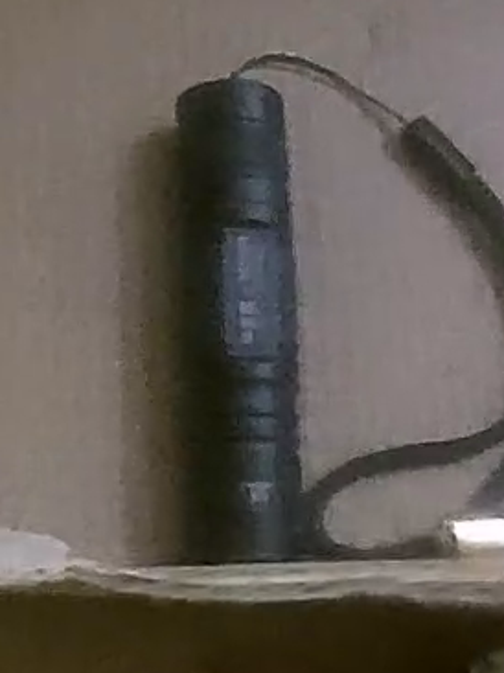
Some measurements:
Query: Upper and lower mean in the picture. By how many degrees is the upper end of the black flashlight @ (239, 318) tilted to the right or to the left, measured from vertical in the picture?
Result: 2 degrees left.
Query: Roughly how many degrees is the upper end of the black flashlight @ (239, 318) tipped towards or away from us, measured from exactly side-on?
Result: 15 degrees away.
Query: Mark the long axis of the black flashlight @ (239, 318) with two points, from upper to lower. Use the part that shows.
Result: (227, 76) and (246, 563)
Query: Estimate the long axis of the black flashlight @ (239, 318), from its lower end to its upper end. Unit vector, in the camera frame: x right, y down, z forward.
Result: (-0.03, -0.97, 0.24)
